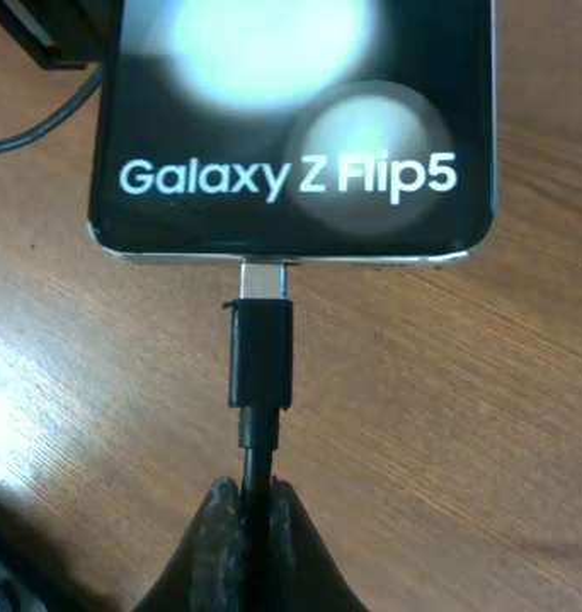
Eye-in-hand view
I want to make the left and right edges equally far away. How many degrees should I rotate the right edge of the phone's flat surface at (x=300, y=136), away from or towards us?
turn it 2° away from us
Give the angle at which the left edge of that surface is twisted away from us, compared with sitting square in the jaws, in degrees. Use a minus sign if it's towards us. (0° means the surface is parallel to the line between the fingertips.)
6
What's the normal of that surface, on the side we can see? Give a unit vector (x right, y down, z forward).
[-0.05, -0.07, -1.00]
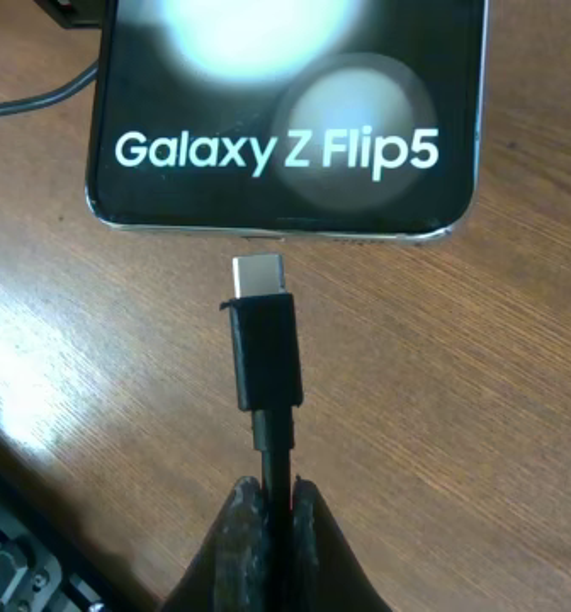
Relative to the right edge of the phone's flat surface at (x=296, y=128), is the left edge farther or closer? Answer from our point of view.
farther
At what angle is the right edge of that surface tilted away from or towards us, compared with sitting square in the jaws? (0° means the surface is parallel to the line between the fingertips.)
12° towards
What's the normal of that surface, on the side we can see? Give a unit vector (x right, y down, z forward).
[-0.21, -0.07, -0.98]
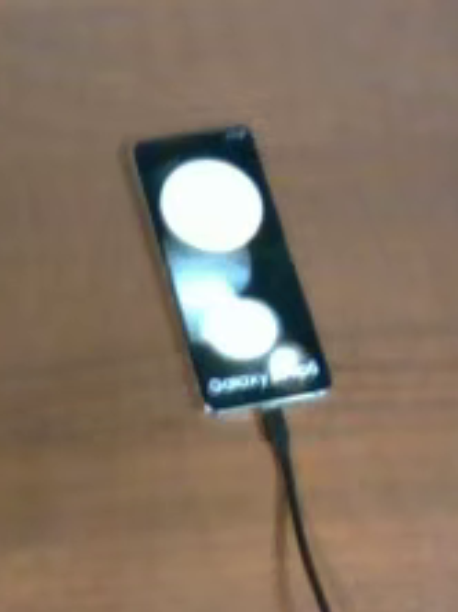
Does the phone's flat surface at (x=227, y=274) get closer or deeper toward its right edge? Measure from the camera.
deeper
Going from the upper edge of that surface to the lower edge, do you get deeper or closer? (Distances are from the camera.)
closer
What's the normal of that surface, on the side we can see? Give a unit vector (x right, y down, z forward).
[0.26, -0.46, -0.85]
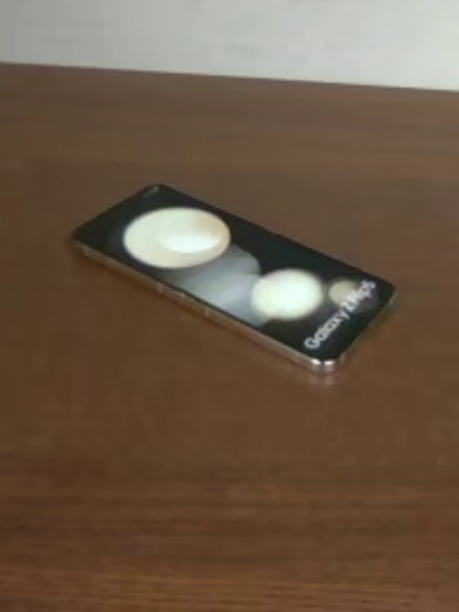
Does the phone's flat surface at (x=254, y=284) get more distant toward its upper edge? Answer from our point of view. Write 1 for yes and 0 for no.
1
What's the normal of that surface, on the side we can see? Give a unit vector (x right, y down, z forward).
[-0.02, -0.74, -0.67]
